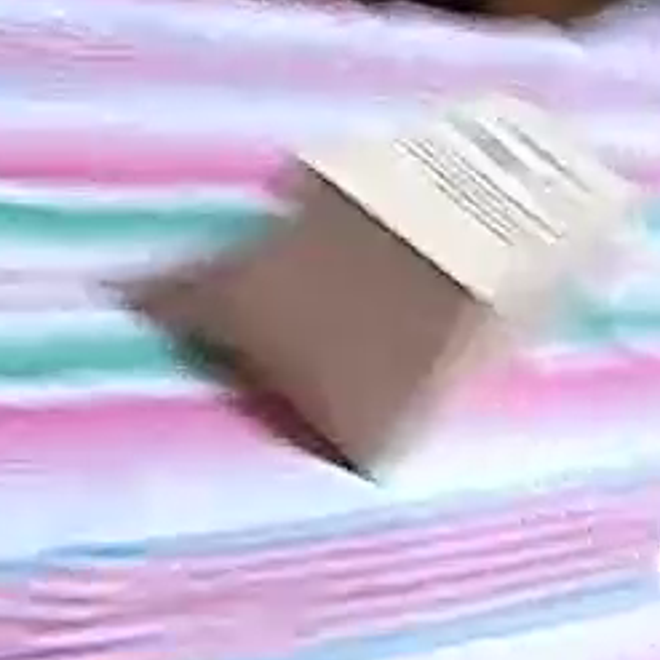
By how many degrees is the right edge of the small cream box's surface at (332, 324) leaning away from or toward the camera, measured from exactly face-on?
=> toward by 31 deg
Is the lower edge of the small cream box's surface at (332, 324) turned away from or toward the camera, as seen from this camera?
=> away
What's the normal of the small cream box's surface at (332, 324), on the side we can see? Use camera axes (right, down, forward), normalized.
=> x=-0.50, y=0.25, z=-0.83
